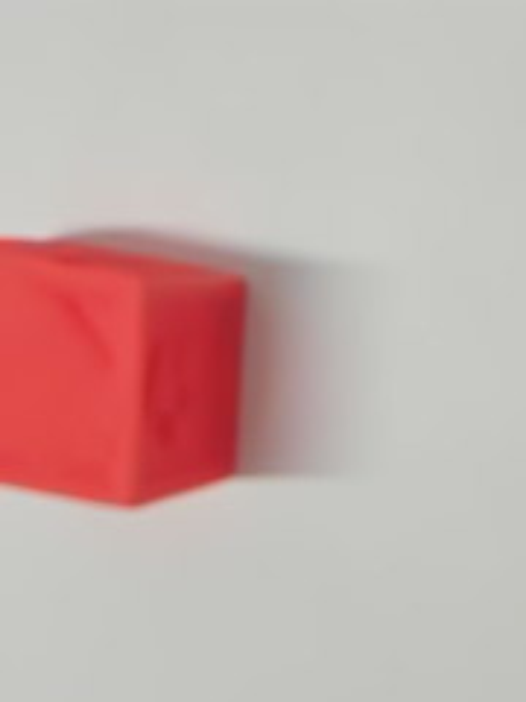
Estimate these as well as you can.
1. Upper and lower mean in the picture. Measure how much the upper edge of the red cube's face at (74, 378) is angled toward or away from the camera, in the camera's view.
Toward by 5 deg.
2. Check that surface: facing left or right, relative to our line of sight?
Left.
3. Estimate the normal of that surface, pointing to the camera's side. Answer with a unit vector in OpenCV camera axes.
[-0.38, 0.06, -0.92]
